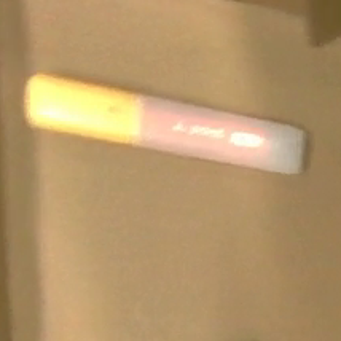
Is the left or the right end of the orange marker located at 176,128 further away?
Left
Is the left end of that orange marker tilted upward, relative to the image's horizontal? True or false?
True
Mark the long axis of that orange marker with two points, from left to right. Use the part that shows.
26,98 and 304,154
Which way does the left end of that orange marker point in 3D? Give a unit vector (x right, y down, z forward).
(-0.98, -0.13, 0.15)
